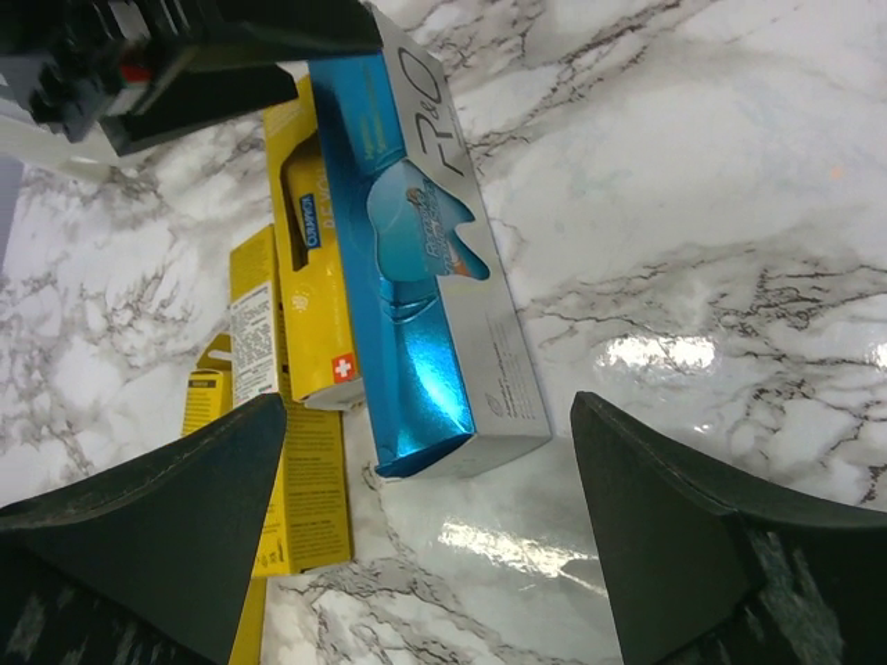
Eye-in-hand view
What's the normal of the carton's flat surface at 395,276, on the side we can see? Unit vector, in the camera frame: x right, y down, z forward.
x=-0.50, y=-0.20, z=-0.84
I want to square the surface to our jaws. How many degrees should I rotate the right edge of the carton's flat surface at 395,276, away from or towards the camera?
Turn it away from the camera by 30°.
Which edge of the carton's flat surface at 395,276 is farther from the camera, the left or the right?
Left.
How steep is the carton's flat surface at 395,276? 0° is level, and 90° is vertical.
6°.
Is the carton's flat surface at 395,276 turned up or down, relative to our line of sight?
Up.
